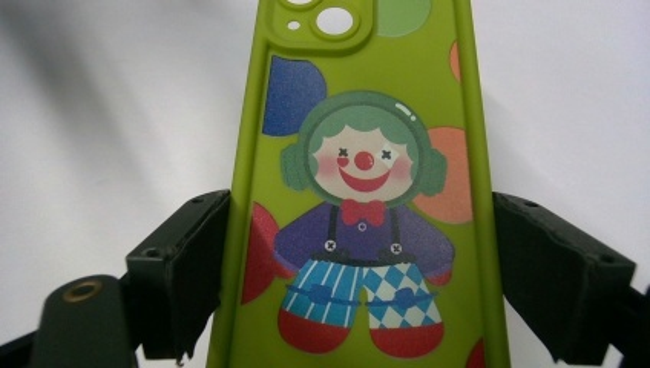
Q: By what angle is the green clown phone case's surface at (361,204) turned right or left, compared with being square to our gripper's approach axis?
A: 3 deg left
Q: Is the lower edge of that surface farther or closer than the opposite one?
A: Closer
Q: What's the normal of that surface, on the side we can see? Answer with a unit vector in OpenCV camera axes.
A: x=-0.04, y=-0.27, z=-0.96
